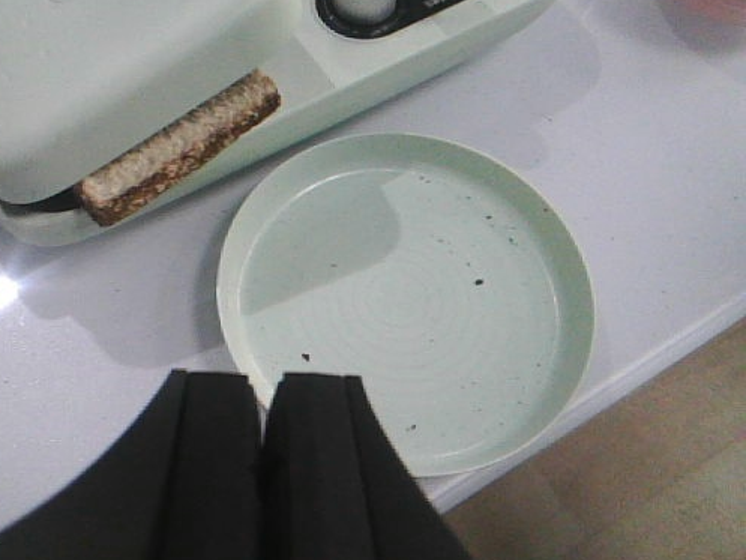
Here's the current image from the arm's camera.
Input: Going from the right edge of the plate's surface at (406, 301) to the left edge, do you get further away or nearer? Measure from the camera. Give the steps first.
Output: Normal (right, down, forward): [0.12, -0.42, -0.90]
Result: nearer
